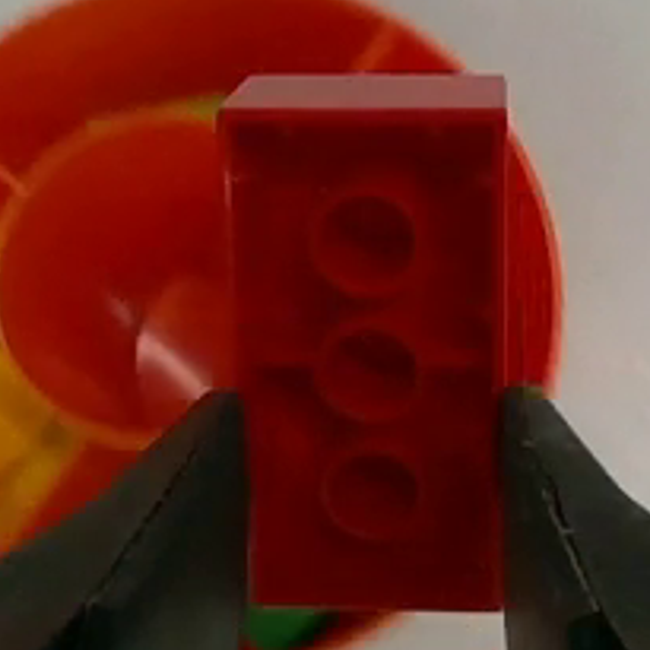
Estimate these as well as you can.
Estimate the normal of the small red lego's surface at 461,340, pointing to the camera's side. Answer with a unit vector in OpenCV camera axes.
[-0.06, 0.37, -0.93]
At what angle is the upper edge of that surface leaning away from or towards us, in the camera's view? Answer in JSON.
{"direction": "towards", "degrees": 22}
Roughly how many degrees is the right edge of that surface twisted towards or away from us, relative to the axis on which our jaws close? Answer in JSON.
{"direction": "away", "degrees": 1}
